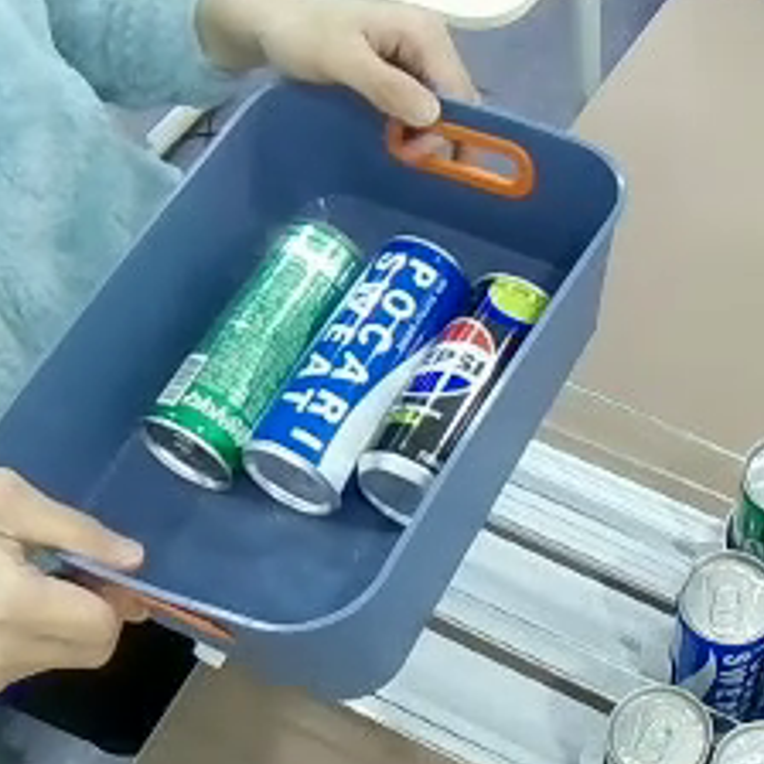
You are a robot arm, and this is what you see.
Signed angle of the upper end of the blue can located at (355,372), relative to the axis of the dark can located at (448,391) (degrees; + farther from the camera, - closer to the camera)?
-4
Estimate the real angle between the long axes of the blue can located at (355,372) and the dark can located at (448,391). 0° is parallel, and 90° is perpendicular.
5 degrees
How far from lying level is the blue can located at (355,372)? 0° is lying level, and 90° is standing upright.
4 degrees
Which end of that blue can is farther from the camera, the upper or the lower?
the upper end
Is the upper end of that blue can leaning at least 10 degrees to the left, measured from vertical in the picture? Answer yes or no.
no
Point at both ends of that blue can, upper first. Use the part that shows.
(437,246) and (275,499)
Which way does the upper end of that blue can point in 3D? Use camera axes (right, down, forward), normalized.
[0.49, -0.78, 0.39]
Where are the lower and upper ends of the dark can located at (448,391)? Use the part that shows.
(374,506) and (524,277)
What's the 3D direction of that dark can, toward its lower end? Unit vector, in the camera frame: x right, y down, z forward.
[-0.50, 0.74, -0.46]
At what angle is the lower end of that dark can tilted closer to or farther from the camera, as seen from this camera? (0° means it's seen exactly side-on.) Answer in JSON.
{"direction": "closer", "degrees": 29}
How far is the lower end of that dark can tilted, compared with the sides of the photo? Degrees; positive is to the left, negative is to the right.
33
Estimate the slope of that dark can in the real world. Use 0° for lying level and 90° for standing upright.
1 degree
